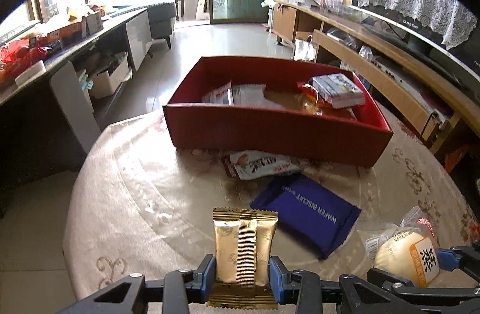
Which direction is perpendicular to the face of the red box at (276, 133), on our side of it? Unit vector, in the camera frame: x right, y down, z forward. (-0.10, 0.70, -0.71)
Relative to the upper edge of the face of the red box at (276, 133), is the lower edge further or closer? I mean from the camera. further
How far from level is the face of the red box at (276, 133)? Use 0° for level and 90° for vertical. 88°
